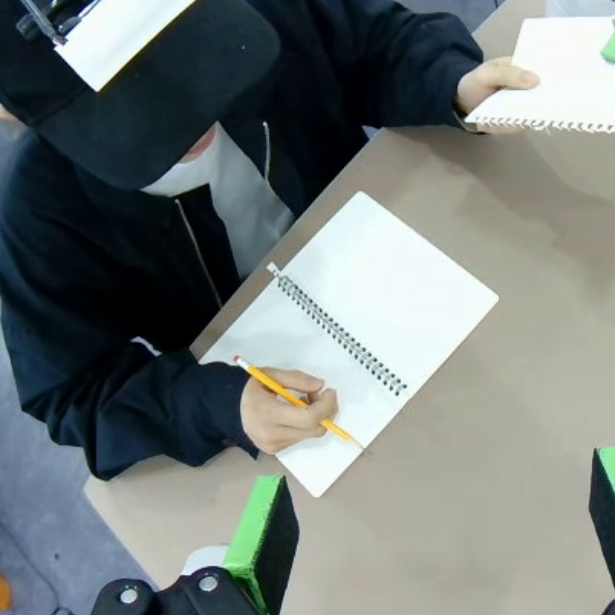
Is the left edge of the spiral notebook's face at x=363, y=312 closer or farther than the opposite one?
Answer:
farther
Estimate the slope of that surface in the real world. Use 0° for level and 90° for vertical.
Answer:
0°
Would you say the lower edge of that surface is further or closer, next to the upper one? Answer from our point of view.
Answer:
closer
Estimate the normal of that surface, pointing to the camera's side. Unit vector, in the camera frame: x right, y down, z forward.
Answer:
[-0.32, -0.29, -0.90]
